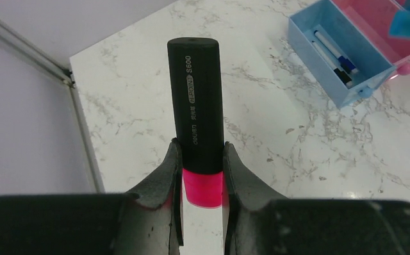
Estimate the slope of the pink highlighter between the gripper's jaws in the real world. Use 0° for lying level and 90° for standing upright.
46°.
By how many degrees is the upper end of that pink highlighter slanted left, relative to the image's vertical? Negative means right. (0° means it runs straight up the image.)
3
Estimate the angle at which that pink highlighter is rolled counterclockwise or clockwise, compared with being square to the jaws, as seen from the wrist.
Counterclockwise by 1°.
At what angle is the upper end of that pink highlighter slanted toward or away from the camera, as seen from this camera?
Toward by 30°.
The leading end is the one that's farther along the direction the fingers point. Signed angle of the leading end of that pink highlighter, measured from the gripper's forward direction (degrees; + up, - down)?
66
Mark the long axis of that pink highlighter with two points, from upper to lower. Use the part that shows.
column 194, row 37 and column 201, row 208
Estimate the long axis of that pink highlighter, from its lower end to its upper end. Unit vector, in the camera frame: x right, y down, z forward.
(-0.03, -0.88, -0.47)
